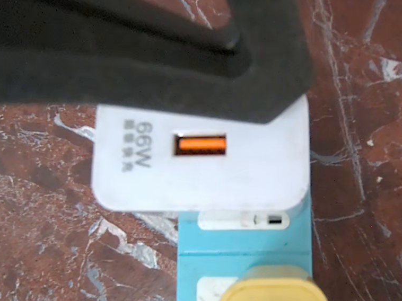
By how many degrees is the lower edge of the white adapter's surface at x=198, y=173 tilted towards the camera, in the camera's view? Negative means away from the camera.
8

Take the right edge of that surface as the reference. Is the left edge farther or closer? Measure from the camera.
Farther.

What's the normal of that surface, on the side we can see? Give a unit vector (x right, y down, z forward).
(-0.25, -0.19, -0.95)

